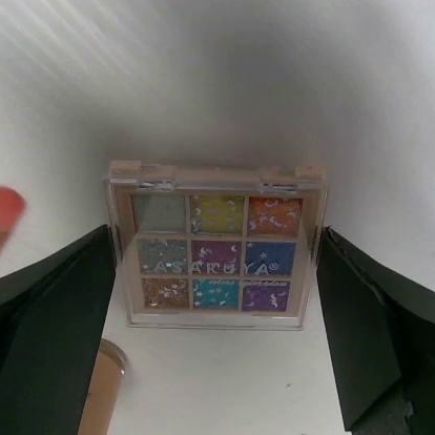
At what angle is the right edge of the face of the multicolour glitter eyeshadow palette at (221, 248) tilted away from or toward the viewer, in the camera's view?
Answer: 1° toward the viewer.
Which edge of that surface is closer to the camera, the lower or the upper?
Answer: The upper edge.
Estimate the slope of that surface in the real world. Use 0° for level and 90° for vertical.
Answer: 5°.
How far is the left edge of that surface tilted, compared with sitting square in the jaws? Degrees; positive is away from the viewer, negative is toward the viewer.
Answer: -1
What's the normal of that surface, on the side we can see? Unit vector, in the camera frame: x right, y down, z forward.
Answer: (-0.02, 0.55, -0.84)
